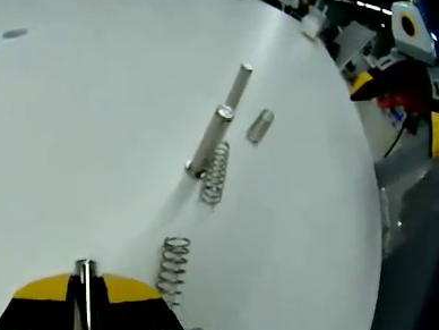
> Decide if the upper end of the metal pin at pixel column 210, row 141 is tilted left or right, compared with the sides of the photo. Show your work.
Ends: upper column 227, row 105; lower column 191, row 176
Result: right
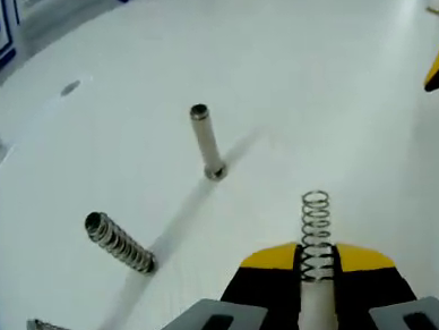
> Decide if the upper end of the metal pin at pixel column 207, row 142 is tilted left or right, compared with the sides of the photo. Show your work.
Ends: upper column 196, row 105; lower column 219, row 179
Result: left
